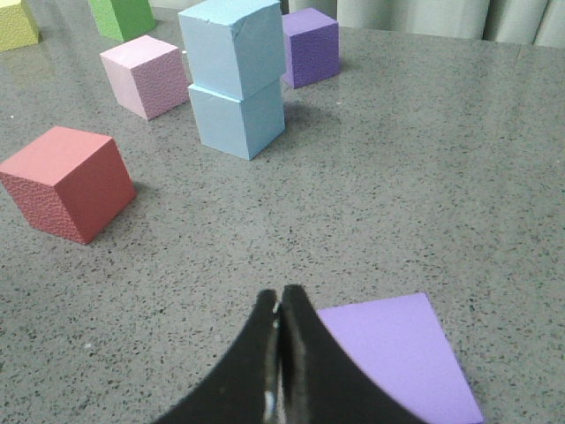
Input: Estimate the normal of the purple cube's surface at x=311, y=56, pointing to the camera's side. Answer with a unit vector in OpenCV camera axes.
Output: [0.47, 0.57, -0.67]
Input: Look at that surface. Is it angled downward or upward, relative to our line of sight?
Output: Down
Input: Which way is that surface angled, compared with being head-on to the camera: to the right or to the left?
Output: Right
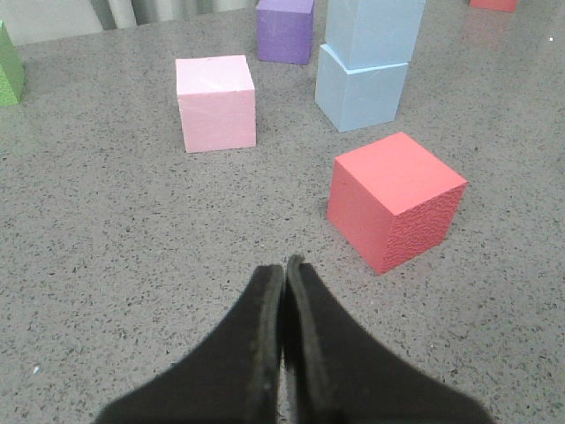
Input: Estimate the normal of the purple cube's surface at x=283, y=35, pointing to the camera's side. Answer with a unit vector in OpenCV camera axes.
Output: [-0.17, 0.73, -0.66]
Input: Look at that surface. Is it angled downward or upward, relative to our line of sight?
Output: Down
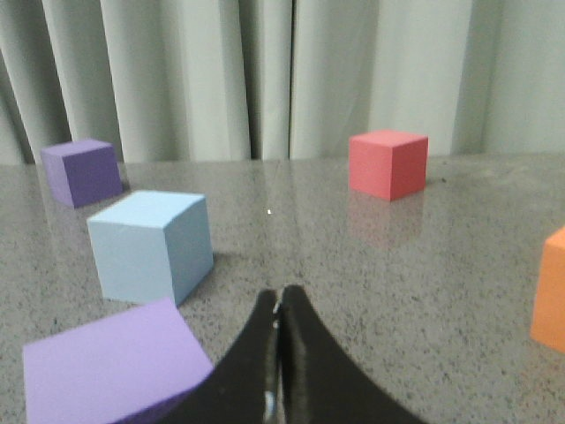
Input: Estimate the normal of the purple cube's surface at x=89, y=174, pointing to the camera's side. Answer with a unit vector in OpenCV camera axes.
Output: [0.78, 0.20, -0.59]
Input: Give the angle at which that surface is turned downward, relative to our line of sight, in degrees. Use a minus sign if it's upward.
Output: 10
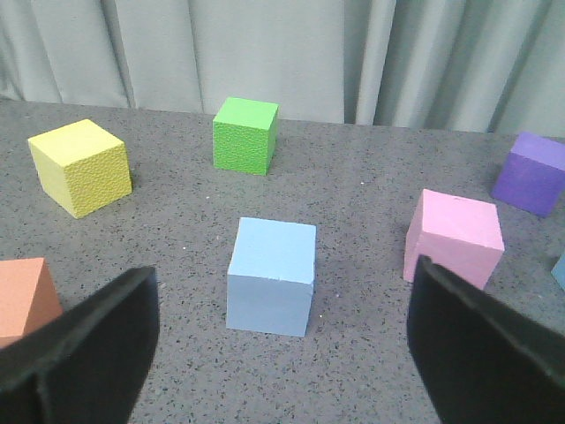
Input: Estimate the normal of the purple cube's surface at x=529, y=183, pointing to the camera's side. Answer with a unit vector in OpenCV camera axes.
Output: [-0.59, 0.50, -0.63]
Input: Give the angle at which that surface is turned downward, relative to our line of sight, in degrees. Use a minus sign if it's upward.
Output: 28
